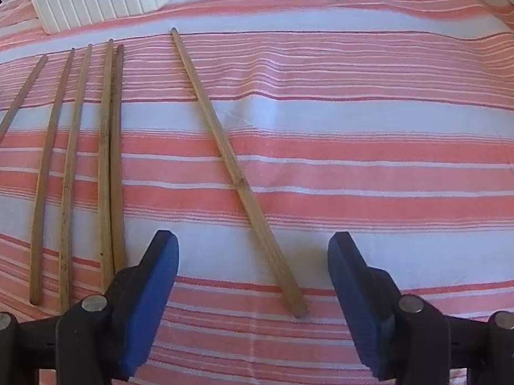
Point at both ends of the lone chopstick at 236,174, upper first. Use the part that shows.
173,29 and 302,317
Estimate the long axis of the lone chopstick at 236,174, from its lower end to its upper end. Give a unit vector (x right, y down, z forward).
x=-0.36, y=-0.75, z=0.56
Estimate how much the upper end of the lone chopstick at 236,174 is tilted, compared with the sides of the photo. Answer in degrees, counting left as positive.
24
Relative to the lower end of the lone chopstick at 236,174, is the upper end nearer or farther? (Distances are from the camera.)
Farther.
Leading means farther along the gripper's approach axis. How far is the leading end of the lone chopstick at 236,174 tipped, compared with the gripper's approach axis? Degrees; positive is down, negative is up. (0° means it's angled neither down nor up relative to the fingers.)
-30
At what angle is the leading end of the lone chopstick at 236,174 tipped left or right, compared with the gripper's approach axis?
Left by 23 degrees.
